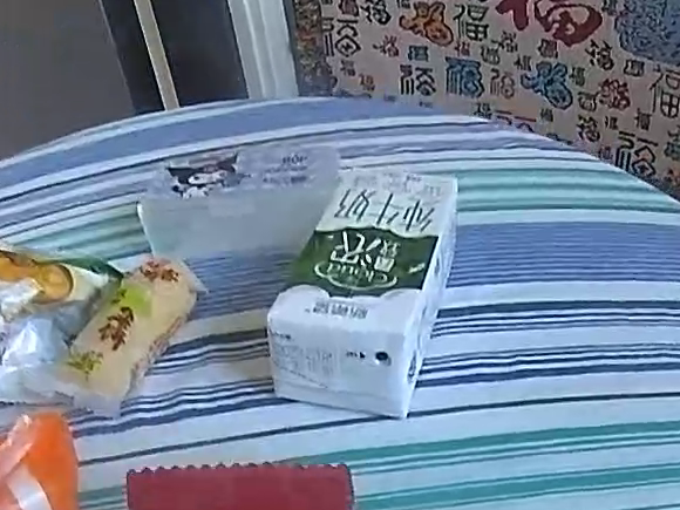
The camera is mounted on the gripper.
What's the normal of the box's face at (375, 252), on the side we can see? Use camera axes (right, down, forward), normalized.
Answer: [-0.02, -0.83, -0.56]
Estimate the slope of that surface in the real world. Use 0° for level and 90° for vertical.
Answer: 4 degrees
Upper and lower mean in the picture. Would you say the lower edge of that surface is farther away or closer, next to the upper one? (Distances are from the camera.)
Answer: closer
